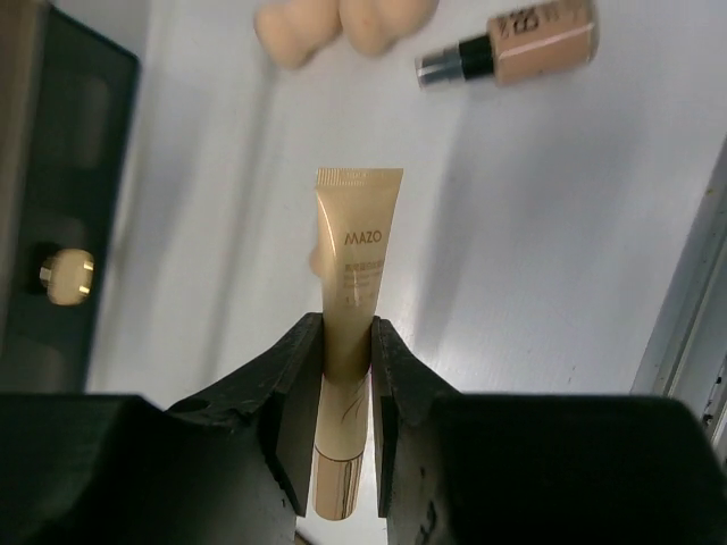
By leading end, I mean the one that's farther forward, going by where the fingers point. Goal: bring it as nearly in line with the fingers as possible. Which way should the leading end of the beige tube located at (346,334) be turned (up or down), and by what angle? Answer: Turn it 57° down.
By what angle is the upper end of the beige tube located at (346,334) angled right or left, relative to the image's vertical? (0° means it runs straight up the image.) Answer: 4° right.
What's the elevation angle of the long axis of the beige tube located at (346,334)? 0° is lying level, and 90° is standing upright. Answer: 13°.
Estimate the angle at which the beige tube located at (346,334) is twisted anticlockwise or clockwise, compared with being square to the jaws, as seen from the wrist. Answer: 5° clockwise.
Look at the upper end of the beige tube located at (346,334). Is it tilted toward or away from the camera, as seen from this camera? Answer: Toward.
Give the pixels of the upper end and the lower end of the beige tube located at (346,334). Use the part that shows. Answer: (357,166) and (334,519)
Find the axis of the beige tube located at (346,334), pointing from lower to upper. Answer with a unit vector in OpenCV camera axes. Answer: x=0.07, y=-0.95, z=-0.29
